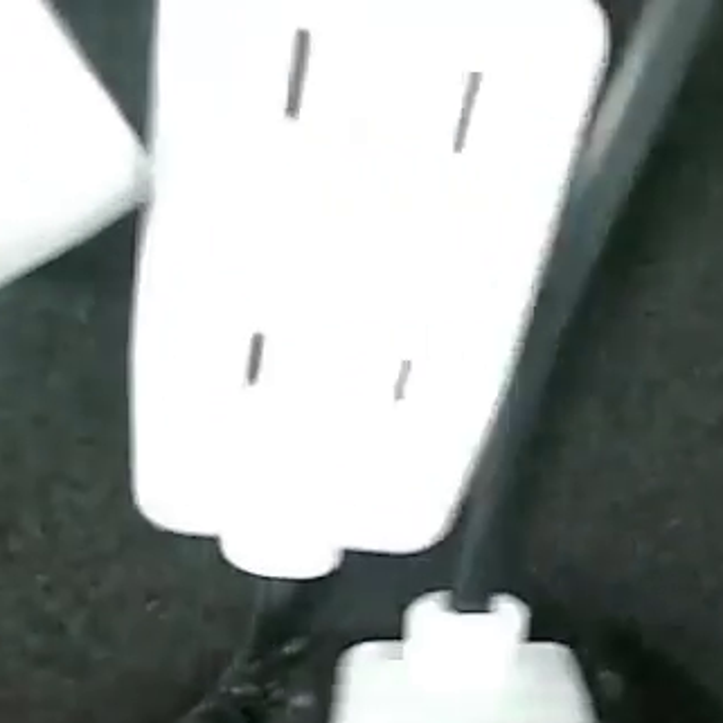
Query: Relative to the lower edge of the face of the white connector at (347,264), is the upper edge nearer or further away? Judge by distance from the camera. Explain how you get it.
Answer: Normal (right, down, forward): [0.02, 0.38, -0.92]
Result: Nearer.
